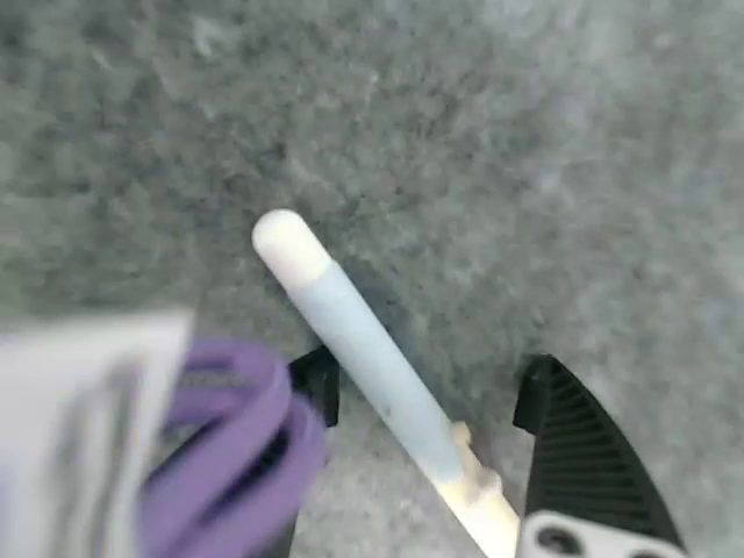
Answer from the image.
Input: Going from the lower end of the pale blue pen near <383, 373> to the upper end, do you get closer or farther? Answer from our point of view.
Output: closer
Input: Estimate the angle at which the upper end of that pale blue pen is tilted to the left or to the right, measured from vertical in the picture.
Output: to the left by 37 degrees
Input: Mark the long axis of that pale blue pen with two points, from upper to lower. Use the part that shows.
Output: <264, 214> and <517, 554>
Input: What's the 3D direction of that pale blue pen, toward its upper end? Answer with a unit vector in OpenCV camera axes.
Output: [-0.57, -0.80, -0.17]
